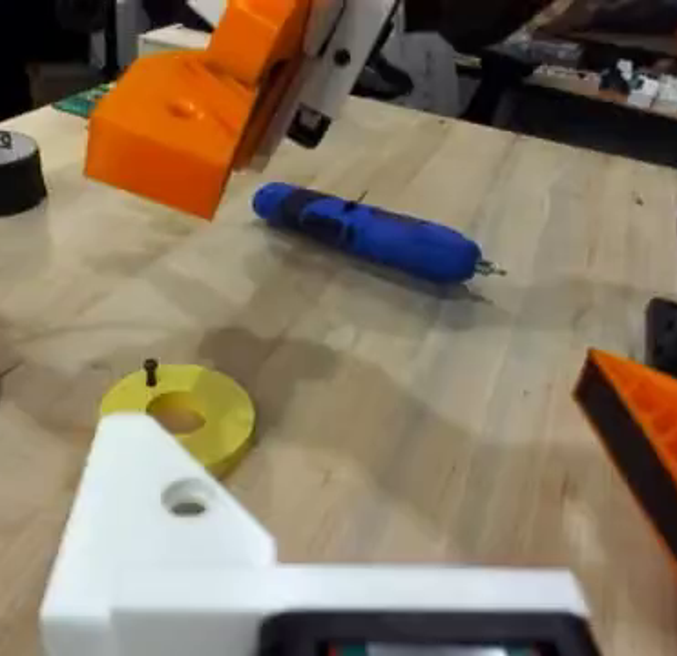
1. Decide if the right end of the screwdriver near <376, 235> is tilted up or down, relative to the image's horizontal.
down
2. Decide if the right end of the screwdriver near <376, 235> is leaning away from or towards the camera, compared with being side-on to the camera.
towards
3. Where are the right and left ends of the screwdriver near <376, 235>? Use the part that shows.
<503, 275> and <254, 196>
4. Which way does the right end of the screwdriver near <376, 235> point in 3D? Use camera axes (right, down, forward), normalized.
[0.89, 0.35, -0.29]
